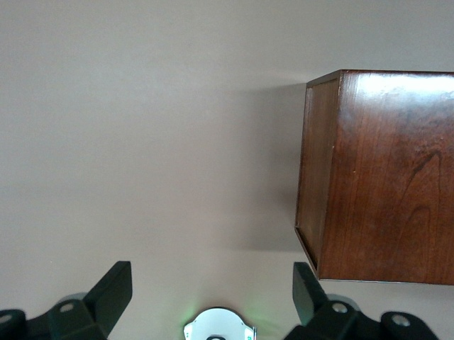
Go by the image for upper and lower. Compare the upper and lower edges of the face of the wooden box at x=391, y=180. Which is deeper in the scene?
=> lower
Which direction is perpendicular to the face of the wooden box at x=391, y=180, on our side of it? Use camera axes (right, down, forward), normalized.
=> [-0.06, 0.21, -0.98]
